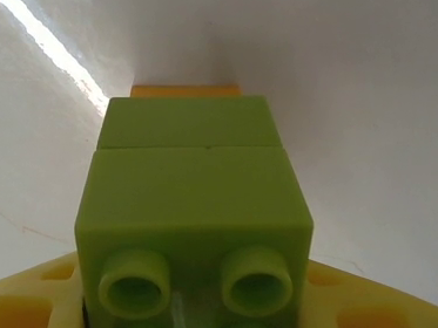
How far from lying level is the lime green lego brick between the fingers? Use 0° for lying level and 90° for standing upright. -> 1°.
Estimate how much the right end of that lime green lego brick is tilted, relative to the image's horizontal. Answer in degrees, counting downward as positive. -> -1
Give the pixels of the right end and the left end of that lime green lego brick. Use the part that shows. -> <279, 121> and <97, 123>
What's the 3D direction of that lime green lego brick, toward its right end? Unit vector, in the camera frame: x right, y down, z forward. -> x=1.00, y=-0.01, z=0.05
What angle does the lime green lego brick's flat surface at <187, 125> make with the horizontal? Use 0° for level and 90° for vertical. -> 89°.
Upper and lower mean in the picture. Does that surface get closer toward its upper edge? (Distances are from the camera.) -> No.
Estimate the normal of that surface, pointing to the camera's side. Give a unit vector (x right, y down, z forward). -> x=0.02, y=-0.81, z=-0.58
